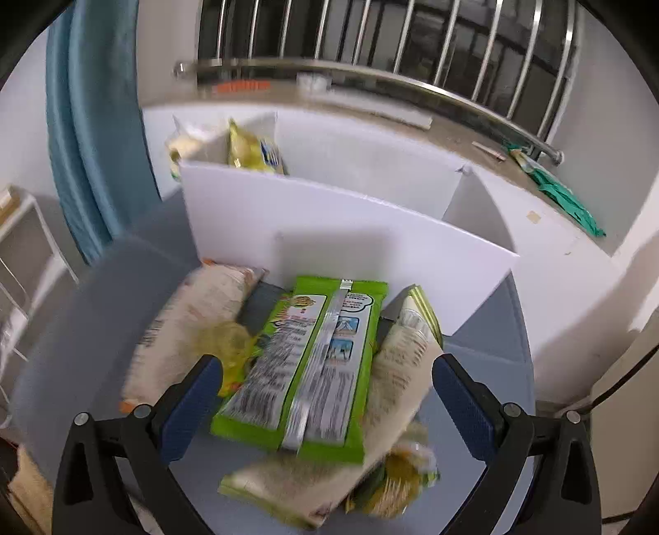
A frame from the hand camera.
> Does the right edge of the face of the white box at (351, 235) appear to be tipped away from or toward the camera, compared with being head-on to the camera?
toward
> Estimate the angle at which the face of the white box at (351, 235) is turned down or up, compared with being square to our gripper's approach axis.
down by 35°
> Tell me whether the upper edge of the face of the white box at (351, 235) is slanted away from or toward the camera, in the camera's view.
toward
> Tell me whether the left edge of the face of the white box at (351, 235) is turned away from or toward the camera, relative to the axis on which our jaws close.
away
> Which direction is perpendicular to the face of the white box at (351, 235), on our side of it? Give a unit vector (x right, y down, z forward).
(-0.23, 0.69, -0.68)
